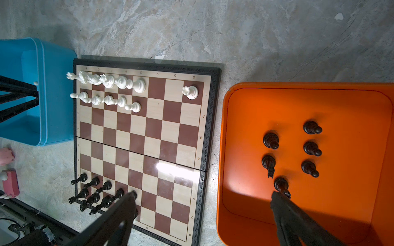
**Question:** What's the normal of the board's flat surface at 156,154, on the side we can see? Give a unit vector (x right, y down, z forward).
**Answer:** x=-0.32, y=0.11, z=-0.94

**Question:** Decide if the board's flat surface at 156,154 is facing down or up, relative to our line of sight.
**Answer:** down

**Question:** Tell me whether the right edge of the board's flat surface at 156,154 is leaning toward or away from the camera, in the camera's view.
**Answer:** toward

